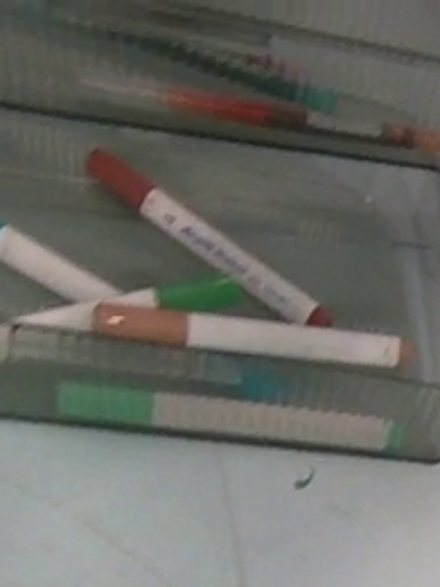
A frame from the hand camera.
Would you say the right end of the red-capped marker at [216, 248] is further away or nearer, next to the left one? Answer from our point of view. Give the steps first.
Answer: Ends: right [327, 330]; left [89, 155]
Axis, left to right (right, down, forward): [0.72, 0.54, -0.43]
Result: Nearer
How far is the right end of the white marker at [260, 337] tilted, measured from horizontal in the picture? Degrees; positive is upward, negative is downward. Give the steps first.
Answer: Ends: right [409, 353]; left [93, 320]
Result: -6
